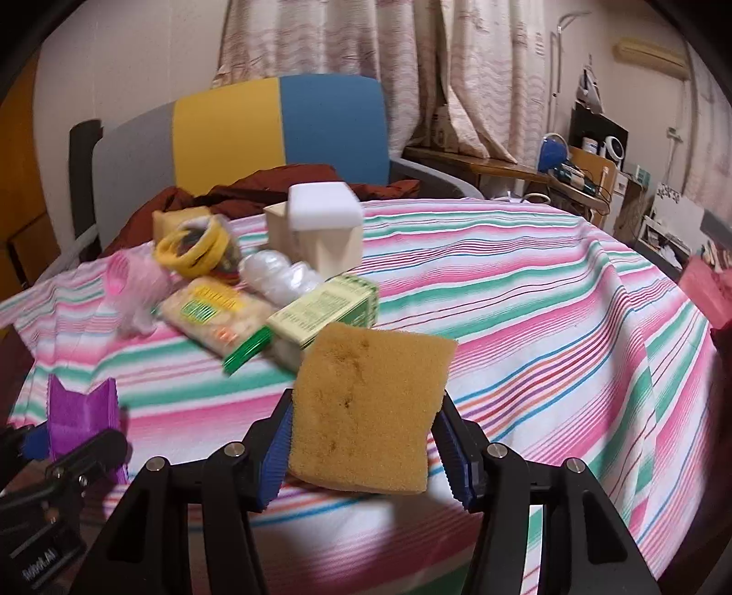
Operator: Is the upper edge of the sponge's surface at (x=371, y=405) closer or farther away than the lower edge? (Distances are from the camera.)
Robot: Farther away
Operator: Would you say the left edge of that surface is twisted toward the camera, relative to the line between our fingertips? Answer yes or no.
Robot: No
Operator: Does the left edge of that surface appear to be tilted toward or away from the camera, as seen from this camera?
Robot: Away from the camera
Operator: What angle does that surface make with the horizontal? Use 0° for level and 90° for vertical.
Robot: 16°
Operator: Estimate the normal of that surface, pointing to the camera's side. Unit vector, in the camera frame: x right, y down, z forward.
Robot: [-0.15, -0.66, -0.73]
